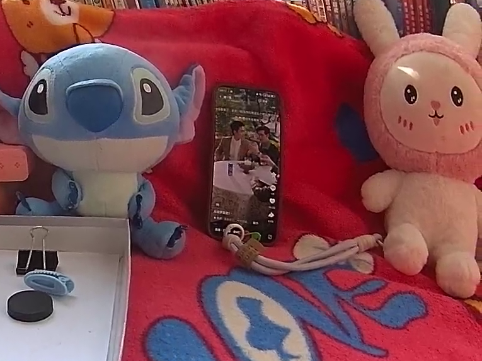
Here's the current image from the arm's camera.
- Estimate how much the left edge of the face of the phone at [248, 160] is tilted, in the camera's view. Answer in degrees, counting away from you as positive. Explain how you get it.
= Normal (right, down, forward): x=0.09, y=-0.18, z=-0.98
Result: -6
